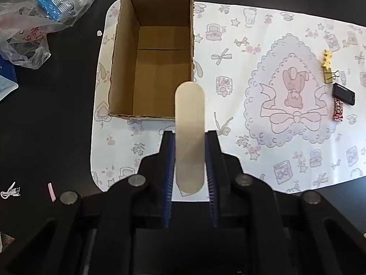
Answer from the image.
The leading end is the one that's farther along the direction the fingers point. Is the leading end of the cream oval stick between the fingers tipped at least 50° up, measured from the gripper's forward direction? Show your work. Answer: Ends: upper <189, 81>; lower <190, 194>
Axis, lower to upper (right, down, forward): [-0.01, -0.98, -0.18]
Fingers: [0.02, -0.50, 0.86]
Result: yes
